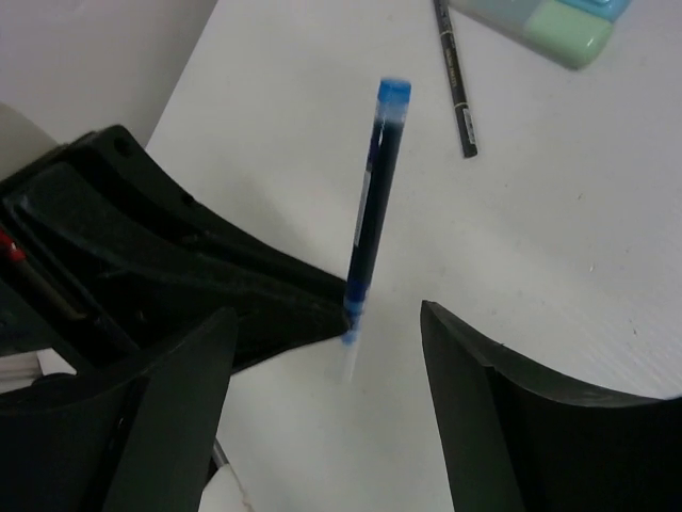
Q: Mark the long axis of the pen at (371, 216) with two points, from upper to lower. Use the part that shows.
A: (398, 79) and (345, 345)
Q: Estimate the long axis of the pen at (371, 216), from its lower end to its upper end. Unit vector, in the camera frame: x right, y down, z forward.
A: (0.12, -0.78, -0.62)
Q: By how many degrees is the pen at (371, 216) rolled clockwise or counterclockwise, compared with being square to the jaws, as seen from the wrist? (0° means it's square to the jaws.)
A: 8 degrees CW
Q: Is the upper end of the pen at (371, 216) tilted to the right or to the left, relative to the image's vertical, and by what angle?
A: 11 degrees right
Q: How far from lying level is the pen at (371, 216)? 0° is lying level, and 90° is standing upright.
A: 30 degrees
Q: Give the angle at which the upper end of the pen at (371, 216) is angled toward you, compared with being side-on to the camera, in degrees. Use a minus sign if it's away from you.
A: 36
